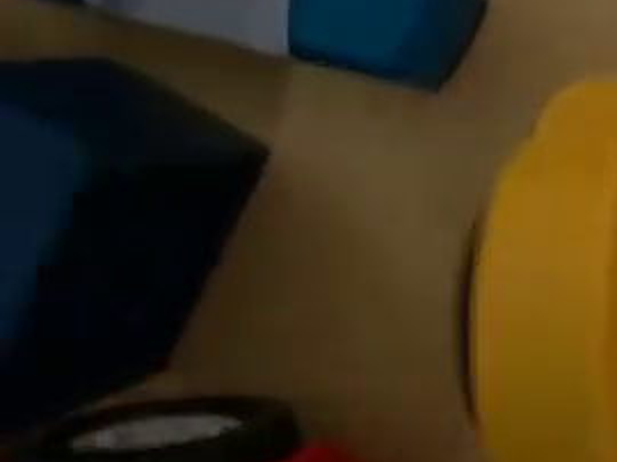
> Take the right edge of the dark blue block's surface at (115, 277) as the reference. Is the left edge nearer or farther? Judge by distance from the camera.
nearer
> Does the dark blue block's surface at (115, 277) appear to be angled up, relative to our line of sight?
nope
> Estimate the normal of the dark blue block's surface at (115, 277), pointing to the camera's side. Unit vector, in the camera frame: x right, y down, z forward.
(0.83, 0.46, -0.32)
